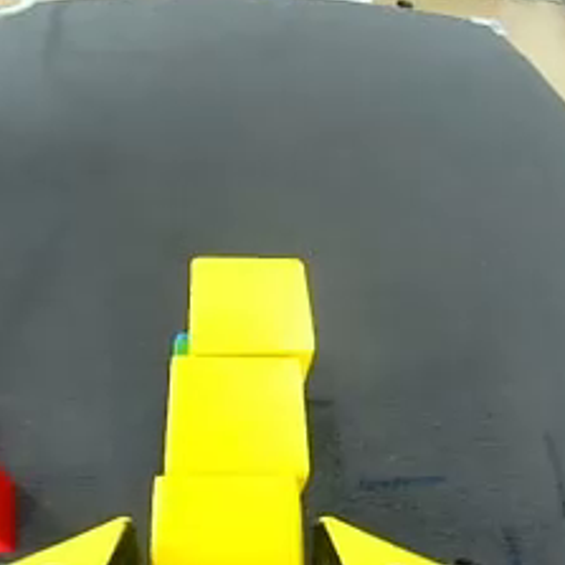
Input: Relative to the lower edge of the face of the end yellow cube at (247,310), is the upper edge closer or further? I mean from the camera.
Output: Further
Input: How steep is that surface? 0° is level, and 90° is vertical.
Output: 3 degrees
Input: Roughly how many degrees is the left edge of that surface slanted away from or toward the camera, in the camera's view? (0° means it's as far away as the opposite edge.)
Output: Toward by 4 degrees
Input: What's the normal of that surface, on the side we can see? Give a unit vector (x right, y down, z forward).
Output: (0.11, -0.62, -0.77)
